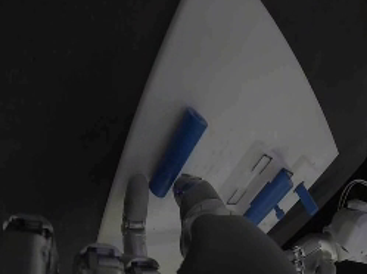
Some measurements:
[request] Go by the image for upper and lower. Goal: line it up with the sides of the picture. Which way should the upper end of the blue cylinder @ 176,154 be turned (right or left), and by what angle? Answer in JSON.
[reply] {"turn": "left", "degrees": 28}
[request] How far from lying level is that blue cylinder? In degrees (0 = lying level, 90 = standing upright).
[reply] 3 deg
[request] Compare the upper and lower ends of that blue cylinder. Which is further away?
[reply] lower
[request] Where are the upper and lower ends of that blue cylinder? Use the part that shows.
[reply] 198,114 and 155,195
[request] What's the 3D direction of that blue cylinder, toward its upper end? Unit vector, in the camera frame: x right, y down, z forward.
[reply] (0.51, -0.77, -0.40)
